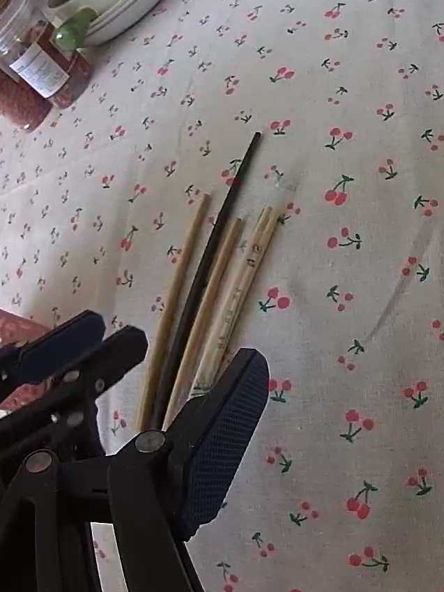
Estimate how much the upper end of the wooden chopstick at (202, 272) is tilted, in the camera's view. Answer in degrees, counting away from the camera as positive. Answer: 7
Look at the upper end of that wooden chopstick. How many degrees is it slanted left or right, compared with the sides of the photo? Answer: 20 degrees right
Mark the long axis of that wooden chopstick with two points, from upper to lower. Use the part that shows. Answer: (260, 133) and (158, 415)
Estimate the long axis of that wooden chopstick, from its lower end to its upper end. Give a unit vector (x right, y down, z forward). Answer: [0.34, -0.94, 0.07]
